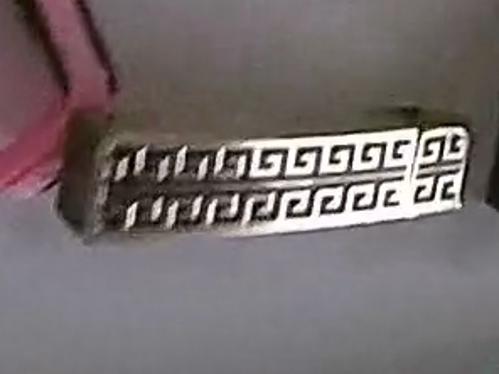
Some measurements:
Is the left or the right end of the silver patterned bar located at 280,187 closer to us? Left.
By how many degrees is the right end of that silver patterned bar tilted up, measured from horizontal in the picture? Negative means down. 4
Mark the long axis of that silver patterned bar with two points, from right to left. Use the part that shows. 473,165 and 85,194
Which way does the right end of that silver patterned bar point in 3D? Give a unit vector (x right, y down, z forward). [0.85, -0.05, 0.53]
